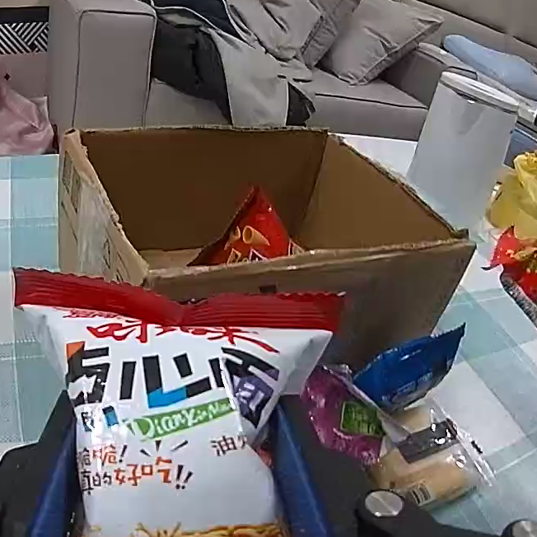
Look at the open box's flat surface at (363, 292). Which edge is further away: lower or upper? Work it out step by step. Normal (right, down, forward): [0.46, 0.58, -0.67]
Result: lower
